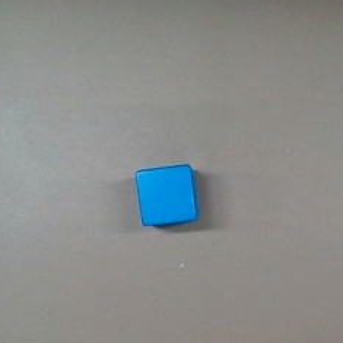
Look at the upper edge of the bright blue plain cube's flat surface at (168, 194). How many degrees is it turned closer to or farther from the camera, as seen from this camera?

1° farther from the camera

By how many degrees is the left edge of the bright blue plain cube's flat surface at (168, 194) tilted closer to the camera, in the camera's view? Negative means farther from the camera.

-3

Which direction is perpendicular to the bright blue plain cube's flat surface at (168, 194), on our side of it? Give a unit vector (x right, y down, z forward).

x=-0.05, y=-0.06, z=-1.00

